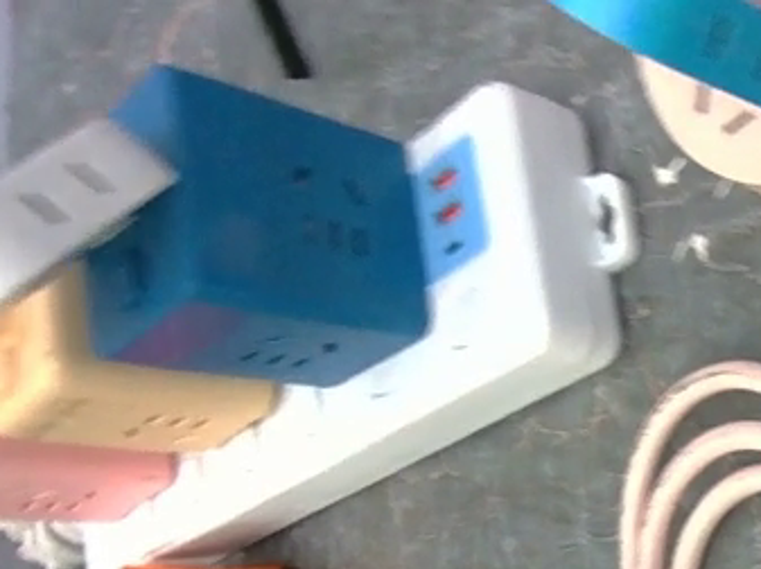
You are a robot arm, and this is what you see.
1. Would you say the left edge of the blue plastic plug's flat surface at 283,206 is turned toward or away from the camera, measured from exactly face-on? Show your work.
Normal (right, down, forward): (0.50, -0.33, -0.80)
Result: Toward.
